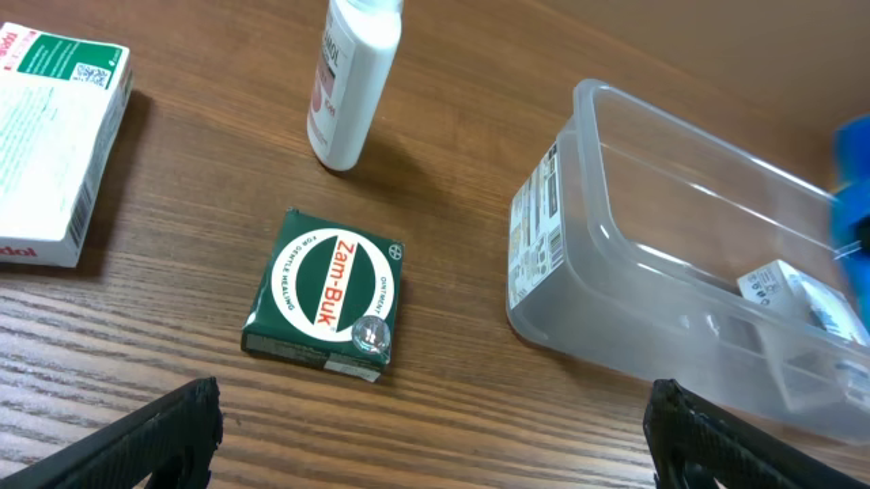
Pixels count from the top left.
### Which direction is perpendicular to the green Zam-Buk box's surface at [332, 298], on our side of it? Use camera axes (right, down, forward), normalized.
(0.36, -0.50, -0.79)

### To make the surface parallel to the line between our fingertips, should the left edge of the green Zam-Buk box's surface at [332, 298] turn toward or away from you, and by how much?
Turn it 21 degrees away from me.

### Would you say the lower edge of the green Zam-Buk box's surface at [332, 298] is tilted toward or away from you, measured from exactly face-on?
Toward me.

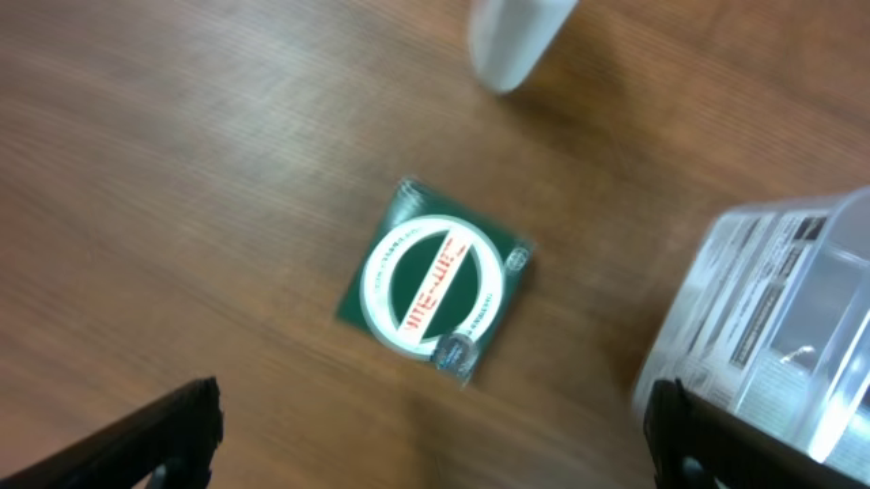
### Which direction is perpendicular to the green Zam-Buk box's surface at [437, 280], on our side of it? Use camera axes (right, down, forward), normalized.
(-0.03, 0.08, -1.00)

